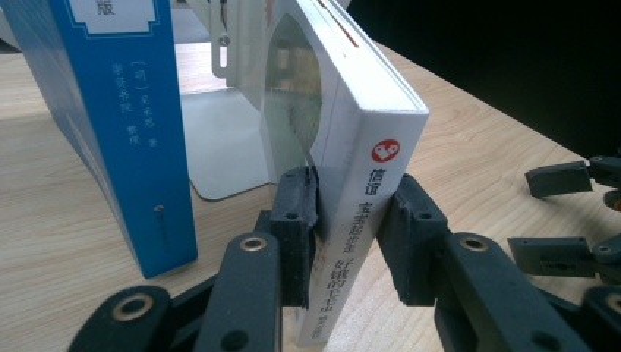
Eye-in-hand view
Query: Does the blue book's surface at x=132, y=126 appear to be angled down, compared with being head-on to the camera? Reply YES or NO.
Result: YES
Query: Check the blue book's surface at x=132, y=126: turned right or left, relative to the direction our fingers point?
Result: Right
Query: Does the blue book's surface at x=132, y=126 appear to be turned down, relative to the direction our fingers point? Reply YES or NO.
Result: YES
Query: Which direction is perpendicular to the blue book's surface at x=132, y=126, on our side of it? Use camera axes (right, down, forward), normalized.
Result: [0.55, 0.62, -0.56]
